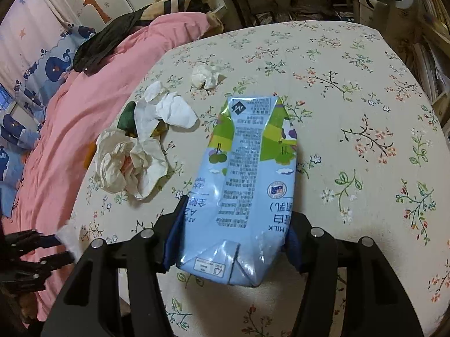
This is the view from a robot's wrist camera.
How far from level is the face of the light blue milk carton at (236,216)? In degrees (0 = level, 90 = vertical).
11°.
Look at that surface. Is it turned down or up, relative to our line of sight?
Up.
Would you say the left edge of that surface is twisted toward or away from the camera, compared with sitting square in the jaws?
Away.
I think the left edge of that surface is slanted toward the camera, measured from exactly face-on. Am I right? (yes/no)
No.
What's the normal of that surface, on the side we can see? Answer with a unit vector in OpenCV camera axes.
[-0.19, -0.55, -0.81]
